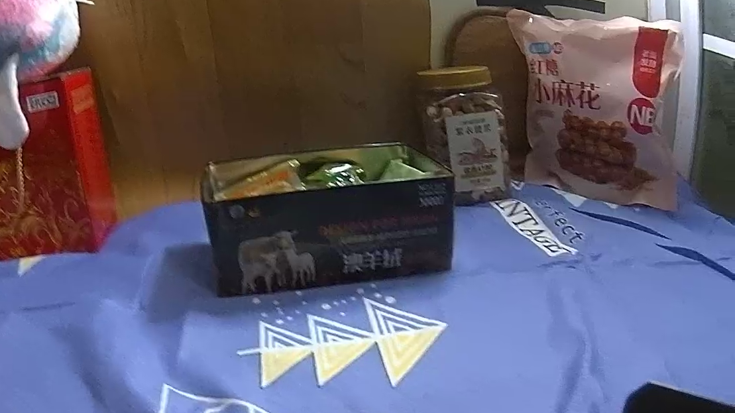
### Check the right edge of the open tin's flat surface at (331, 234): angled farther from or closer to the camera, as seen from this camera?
Farther from the camera

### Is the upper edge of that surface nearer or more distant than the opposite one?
Nearer

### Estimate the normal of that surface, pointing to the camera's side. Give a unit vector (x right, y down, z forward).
[0.28, 0.32, -0.91]

